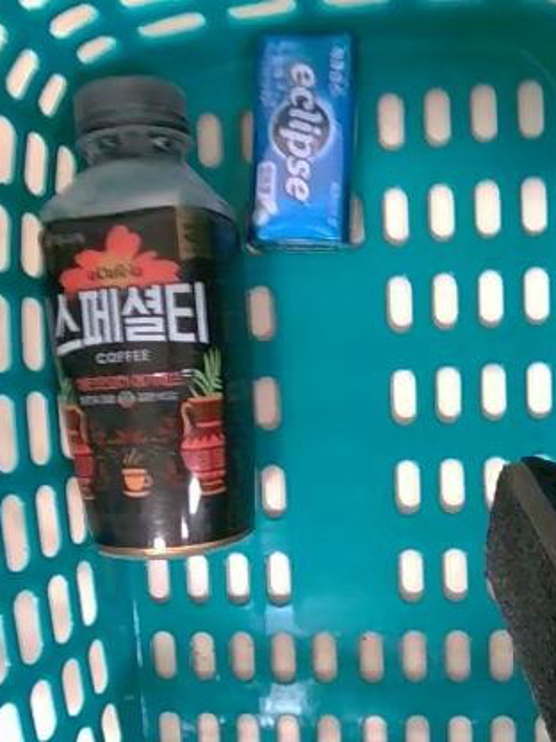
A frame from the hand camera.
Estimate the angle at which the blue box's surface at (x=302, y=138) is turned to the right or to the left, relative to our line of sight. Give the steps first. Normal (right, down, forward): [-0.12, 0.00, -0.99]
Result: 5 degrees left.
